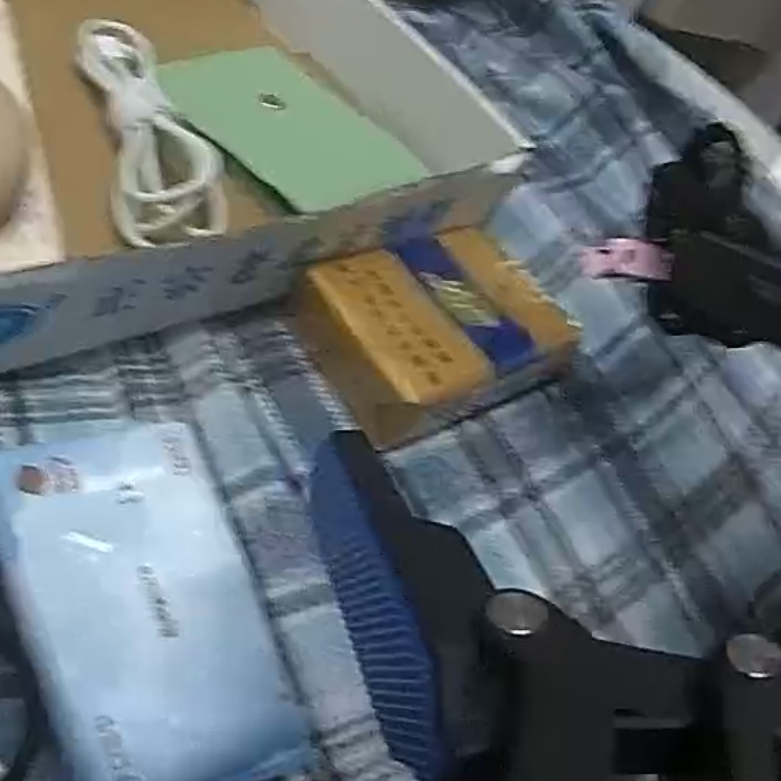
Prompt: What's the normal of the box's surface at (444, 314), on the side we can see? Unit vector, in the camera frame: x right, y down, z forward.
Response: (0.44, -0.64, -0.63)

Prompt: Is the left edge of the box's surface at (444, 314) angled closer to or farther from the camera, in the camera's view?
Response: Closer

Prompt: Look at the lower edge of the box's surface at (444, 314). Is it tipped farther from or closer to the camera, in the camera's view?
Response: Closer

